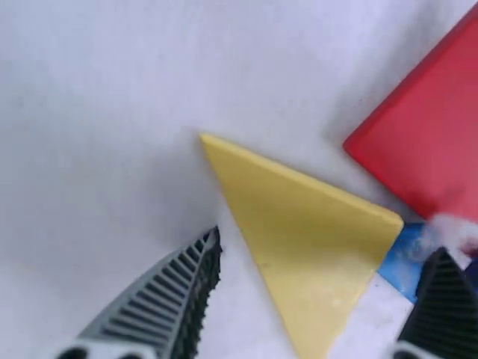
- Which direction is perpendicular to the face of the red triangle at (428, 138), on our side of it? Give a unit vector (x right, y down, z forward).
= x=-0.01, y=0.22, z=-0.98
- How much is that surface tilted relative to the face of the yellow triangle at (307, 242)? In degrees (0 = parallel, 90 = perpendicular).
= 5 degrees
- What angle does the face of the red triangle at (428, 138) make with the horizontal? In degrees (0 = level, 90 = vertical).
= 7 degrees
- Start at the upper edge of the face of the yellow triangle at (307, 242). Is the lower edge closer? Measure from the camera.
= no
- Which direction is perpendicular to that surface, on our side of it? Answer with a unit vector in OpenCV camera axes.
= x=-0.09, y=0.25, z=-0.96
